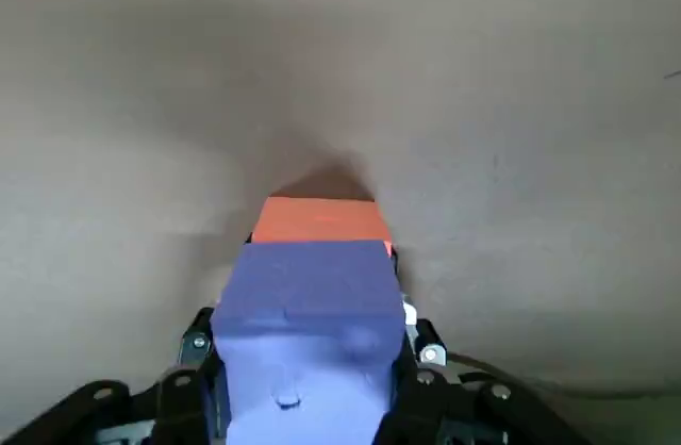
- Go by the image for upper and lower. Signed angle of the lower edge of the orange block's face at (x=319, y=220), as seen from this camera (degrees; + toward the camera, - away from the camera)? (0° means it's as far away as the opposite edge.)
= 68
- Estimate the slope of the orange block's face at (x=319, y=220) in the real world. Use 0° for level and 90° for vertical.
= 88°
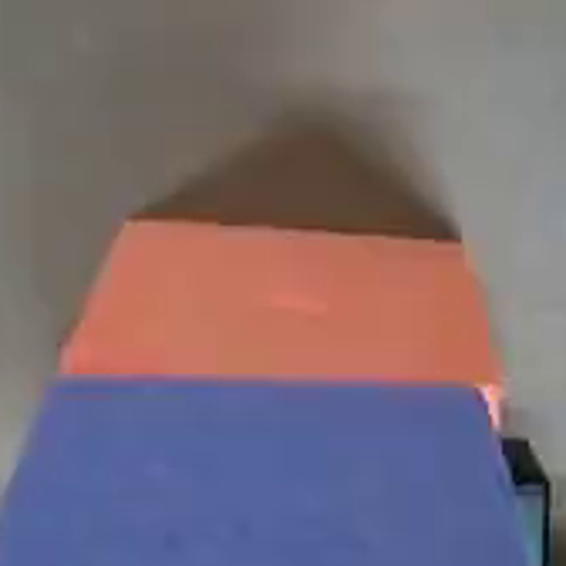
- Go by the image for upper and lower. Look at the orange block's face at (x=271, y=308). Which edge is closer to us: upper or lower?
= the lower edge
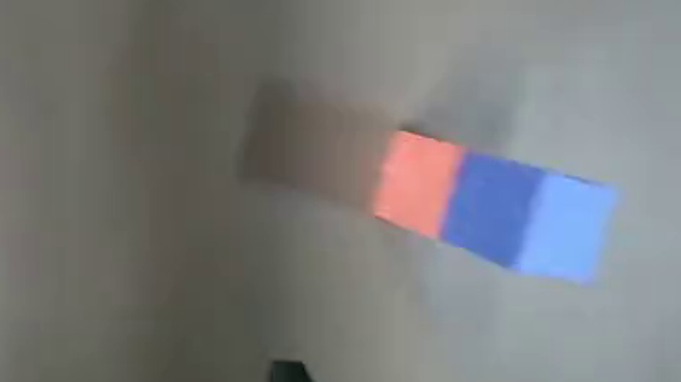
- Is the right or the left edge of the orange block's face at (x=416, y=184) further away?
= the left edge
